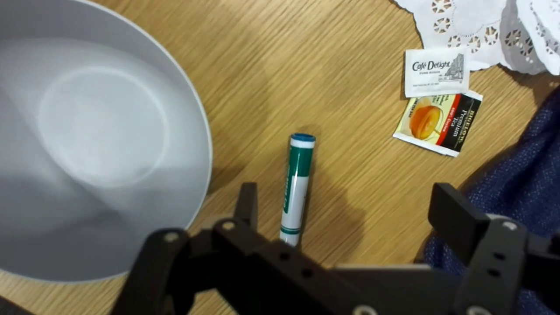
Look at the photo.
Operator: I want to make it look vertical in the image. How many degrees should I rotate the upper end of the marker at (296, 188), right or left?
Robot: turn it 8 deg left
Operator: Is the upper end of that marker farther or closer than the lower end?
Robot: closer
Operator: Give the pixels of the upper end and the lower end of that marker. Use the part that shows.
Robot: (304, 133) and (288, 245)
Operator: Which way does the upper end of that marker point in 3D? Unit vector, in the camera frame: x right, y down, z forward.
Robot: [0.12, -0.95, -0.29]
